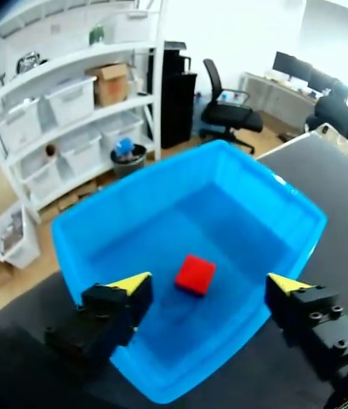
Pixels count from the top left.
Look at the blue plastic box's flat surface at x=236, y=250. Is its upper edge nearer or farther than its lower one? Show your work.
Normal (right, down, forward): x=0.00, y=-0.64, z=-0.77
Result: farther

